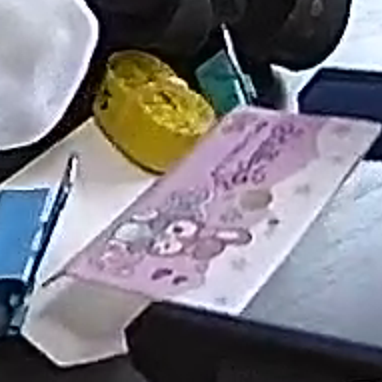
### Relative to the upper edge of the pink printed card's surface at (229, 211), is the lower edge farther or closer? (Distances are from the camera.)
Closer.

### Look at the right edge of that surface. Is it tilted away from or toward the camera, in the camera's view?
Toward.

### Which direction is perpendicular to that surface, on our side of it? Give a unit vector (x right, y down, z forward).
[-0.12, -0.84, -0.54]

